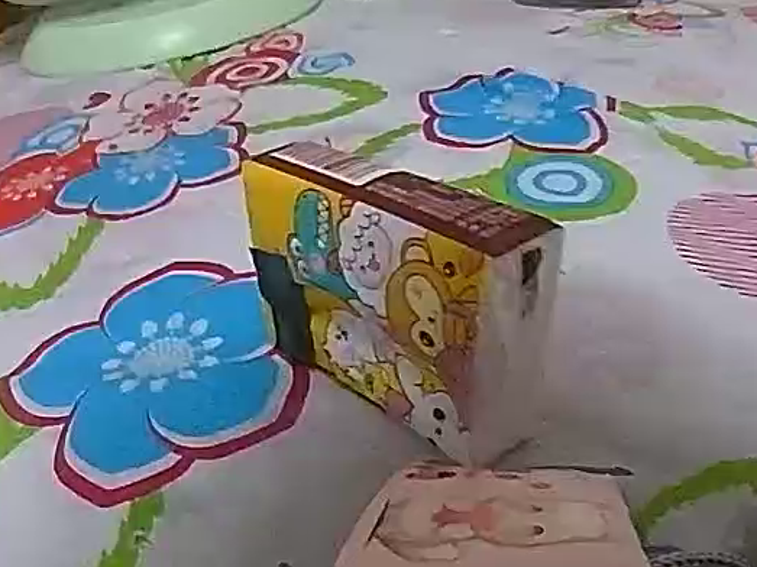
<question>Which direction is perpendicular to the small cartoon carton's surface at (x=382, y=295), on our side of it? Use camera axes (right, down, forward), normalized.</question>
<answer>x=-0.70, y=0.41, z=-0.59</answer>
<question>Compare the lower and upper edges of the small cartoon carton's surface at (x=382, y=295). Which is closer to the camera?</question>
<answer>upper</answer>
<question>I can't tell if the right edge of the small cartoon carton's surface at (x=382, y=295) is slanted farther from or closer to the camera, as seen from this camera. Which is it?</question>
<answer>closer</answer>
